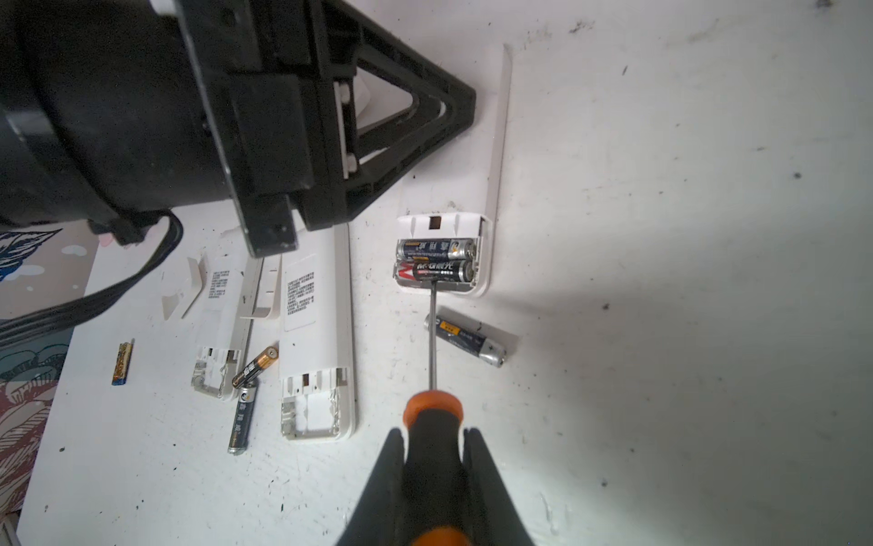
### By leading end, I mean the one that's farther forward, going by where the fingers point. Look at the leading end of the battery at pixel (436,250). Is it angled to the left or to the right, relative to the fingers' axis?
left

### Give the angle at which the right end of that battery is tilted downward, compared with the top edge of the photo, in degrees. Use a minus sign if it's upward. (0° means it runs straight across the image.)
0

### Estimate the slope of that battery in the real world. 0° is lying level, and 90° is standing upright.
1 deg

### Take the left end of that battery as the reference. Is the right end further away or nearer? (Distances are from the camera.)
nearer

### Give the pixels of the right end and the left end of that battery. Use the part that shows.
(475,250) and (397,250)

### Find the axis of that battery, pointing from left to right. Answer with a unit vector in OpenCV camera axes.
[0.87, 0.03, -0.48]

